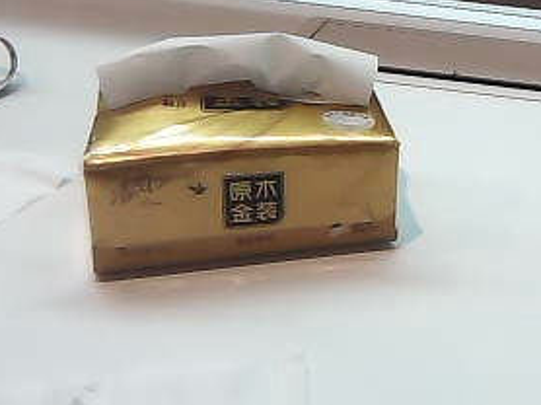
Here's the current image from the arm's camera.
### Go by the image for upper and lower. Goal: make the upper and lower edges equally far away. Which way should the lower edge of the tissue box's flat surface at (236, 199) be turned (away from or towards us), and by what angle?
Turn it 27 deg towards us

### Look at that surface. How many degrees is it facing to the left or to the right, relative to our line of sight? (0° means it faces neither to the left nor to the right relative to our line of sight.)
5 deg to the right

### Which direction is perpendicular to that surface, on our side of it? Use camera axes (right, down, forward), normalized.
(0.11, 0.46, -0.88)

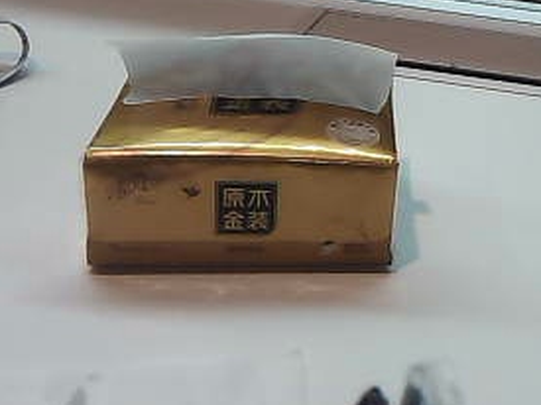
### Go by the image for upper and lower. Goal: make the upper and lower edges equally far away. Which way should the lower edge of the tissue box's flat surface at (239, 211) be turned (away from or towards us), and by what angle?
Turn it 28 deg towards us

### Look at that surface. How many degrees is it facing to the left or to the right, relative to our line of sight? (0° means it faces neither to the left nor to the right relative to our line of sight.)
7 deg to the left

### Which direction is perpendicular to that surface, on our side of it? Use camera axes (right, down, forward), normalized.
(-0.08, 0.46, -0.88)

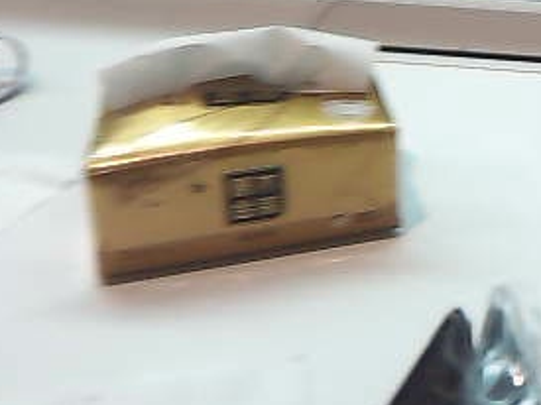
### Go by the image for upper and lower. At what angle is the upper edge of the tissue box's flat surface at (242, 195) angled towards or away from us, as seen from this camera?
28 deg towards us

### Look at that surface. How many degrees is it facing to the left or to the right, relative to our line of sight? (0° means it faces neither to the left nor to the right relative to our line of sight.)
5 deg to the right

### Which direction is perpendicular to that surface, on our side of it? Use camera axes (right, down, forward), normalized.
(0.10, 0.48, -0.87)

